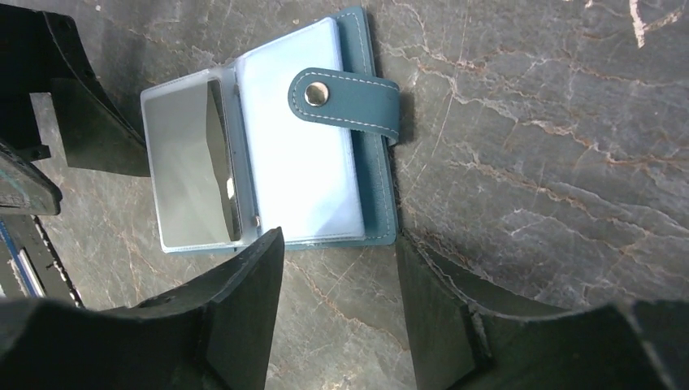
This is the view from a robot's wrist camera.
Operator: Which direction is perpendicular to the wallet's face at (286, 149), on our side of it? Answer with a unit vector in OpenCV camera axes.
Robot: (-0.39, 0.05, -0.92)
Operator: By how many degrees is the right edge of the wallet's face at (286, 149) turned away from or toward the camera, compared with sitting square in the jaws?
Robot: 23 degrees toward the camera
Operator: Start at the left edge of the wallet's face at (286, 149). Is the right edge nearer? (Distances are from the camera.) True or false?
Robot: true
